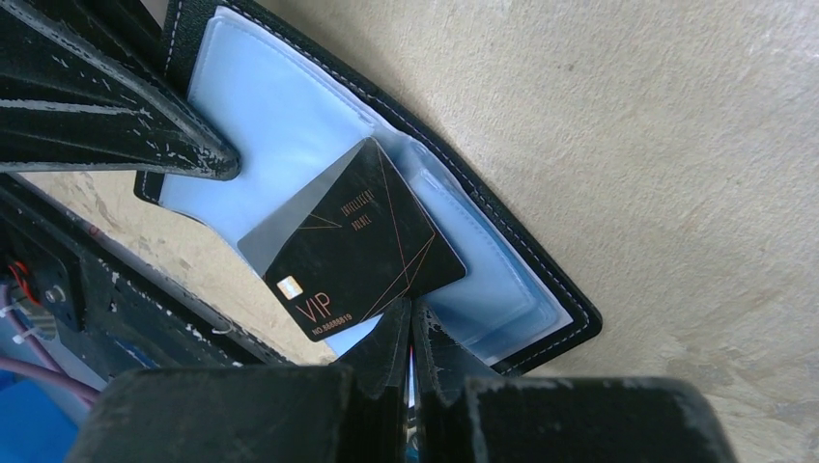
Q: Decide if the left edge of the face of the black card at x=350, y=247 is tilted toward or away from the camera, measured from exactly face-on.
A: away
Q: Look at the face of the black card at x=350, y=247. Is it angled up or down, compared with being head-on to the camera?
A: down
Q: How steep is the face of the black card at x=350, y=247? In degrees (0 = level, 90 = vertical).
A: 6°
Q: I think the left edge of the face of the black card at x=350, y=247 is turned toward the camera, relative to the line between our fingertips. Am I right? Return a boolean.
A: false
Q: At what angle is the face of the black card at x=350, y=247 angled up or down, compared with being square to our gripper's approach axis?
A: up by 20°
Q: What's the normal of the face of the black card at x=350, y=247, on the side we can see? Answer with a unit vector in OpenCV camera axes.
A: (-0.39, 0.40, -0.83)
